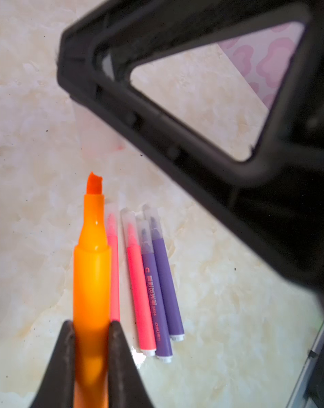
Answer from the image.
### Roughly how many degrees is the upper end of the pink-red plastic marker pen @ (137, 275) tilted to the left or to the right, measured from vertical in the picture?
8° to the left

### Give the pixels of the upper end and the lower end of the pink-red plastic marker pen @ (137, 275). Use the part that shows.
(127, 208) and (149, 356)

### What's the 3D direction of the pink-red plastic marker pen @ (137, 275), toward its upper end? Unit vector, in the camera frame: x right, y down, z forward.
[-0.20, -0.93, 0.32]

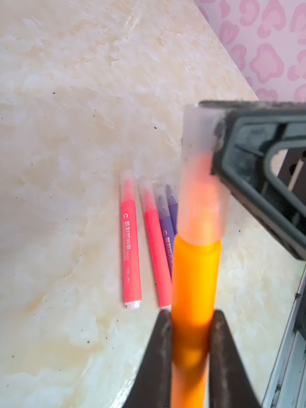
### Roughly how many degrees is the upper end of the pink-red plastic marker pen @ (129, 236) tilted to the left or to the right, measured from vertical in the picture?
2° to the left

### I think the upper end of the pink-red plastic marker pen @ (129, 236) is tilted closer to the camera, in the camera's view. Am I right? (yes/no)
no

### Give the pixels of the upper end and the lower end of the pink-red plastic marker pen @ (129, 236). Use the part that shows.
(127, 170) and (132, 309)

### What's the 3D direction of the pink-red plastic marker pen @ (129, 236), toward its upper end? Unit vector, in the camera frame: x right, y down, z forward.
[-0.09, -0.92, 0.38]

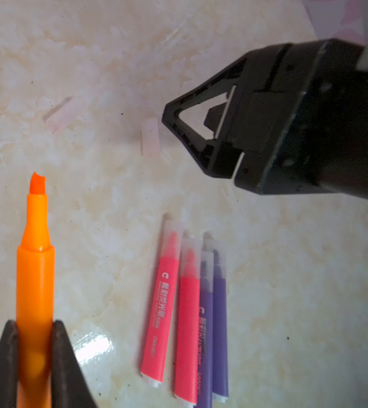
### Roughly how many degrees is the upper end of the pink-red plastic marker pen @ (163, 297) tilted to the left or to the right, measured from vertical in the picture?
8° to the right

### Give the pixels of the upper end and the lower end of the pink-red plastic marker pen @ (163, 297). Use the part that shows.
(173, 220) and (151, 385)

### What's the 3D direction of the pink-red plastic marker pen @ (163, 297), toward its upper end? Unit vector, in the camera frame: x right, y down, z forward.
[0.10, -0.90, 0.43]

